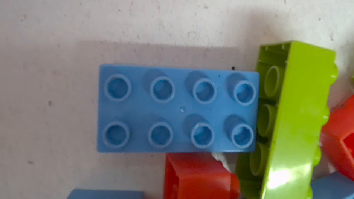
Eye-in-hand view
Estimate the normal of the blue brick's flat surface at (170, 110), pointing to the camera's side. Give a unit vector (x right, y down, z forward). [0.08, 0.15, -0.99]
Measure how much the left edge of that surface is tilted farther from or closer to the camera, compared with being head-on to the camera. 4° closer to the camera.
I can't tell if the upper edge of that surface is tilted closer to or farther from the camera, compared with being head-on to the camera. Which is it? Closer to the camera.
